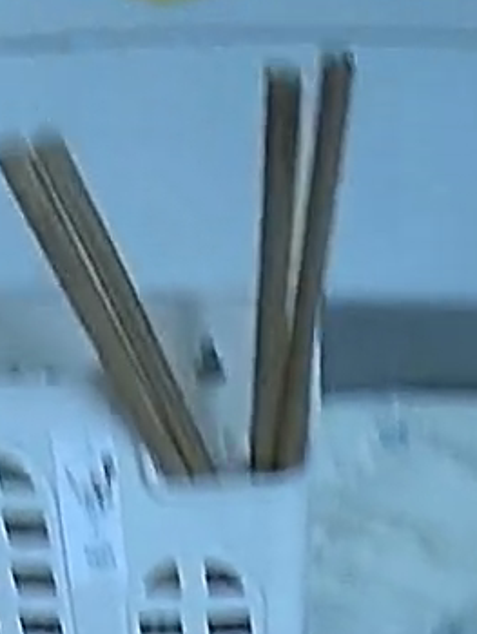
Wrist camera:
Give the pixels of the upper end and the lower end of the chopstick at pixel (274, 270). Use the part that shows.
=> (287, 67) and (261, 473)
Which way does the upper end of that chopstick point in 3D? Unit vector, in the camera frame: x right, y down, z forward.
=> [0.02, -0.67, -0.74]
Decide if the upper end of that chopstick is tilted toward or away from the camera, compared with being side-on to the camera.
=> Toward the camera.
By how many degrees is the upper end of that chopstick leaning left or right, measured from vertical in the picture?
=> Right by 4°.
